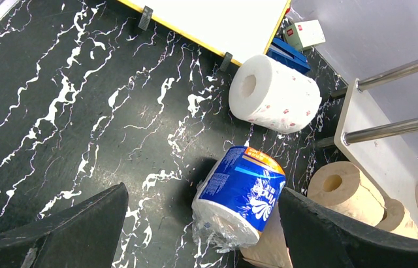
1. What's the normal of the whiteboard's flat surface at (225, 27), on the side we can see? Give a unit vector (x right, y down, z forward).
[0.43, 0.28, -0.86]
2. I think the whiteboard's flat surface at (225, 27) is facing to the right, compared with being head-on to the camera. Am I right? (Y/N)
Y
